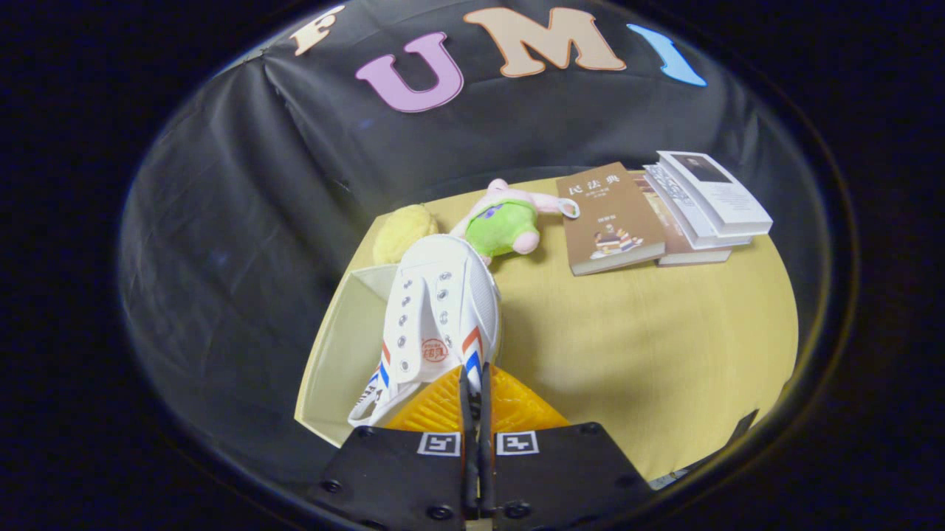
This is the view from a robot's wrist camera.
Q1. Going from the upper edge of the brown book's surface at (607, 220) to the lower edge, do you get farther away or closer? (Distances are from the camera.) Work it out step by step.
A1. Normal (right, down, forward): (-0.59, -0.54, -0.61)
Result: closer

